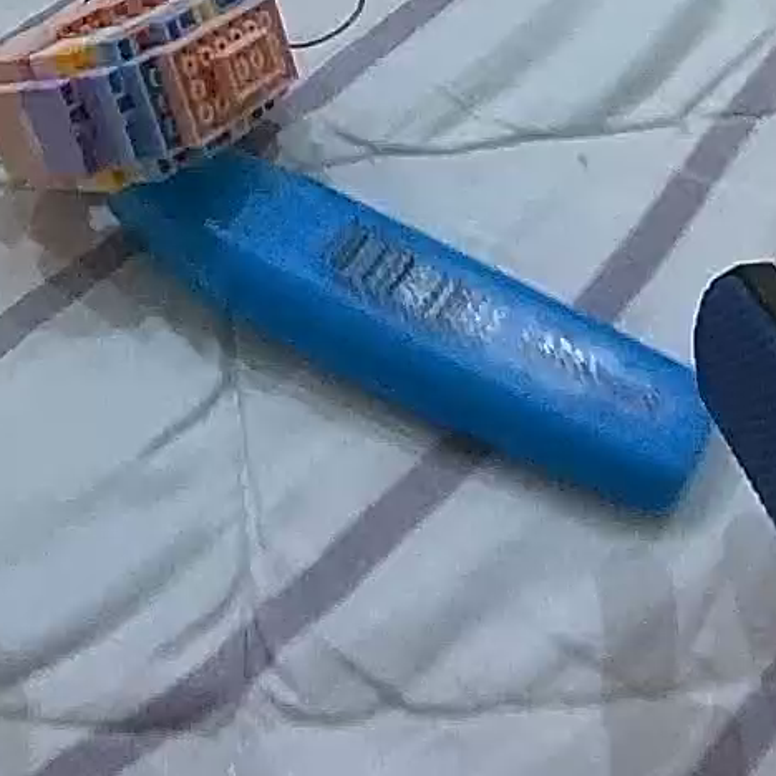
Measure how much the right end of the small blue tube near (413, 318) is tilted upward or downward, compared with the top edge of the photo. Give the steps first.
Ends: right (700, 456); left (131, 165)
Result: 27° down
